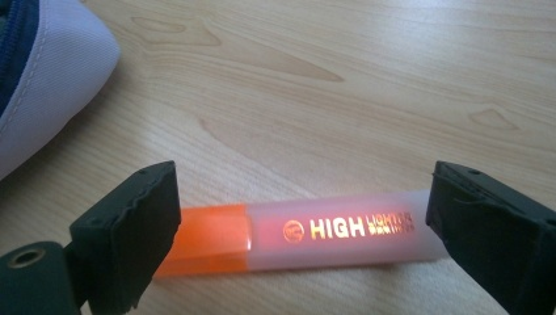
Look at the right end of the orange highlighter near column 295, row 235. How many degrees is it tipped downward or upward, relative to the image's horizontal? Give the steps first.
Ends: right column 441, row 225; left column 156, row 244
Result: up by 4°
